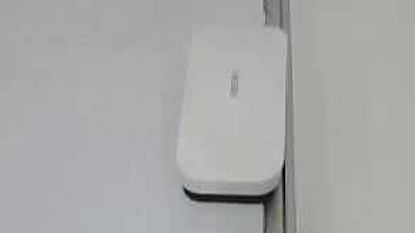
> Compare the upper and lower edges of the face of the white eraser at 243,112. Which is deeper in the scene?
Upper.
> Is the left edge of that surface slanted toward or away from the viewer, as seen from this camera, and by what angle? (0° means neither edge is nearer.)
Away by 2°.
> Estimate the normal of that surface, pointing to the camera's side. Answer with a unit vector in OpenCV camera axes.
[-0.06, -0.72, -0.69]
